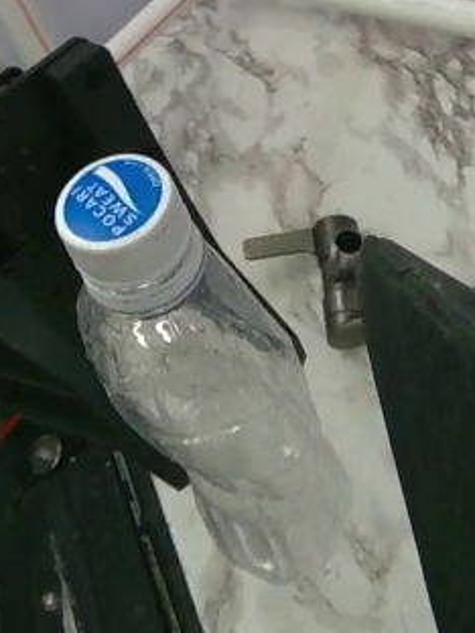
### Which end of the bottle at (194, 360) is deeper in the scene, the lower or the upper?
the lower end

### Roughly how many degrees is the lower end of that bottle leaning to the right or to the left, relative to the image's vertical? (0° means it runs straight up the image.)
32 deg to the right

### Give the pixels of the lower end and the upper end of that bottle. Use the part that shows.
(327, 572) and (76, 173)

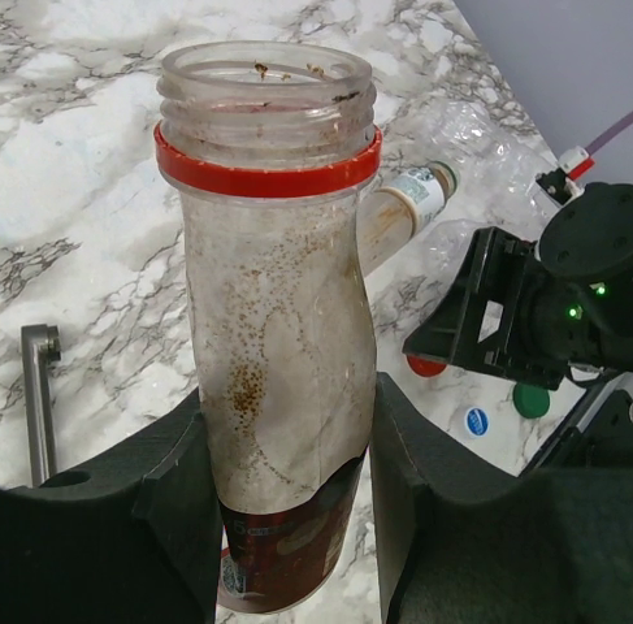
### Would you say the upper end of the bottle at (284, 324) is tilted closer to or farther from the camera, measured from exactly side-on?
closer to the camera

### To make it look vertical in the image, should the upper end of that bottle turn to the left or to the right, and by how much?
turn it 2 deg to the right

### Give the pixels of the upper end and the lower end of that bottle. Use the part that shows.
(275, 41) and (294, 609)

